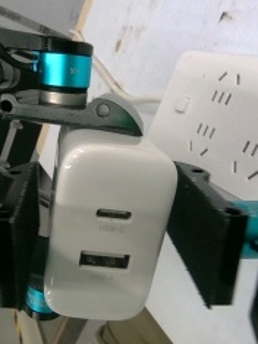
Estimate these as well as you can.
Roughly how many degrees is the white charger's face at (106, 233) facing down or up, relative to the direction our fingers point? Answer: Down by 1°.
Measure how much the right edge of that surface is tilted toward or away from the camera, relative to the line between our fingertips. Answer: Toward by 1°.
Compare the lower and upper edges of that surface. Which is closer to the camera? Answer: Upper.
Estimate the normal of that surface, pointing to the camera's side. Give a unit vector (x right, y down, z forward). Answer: [0.16, 0.34, -0.93]
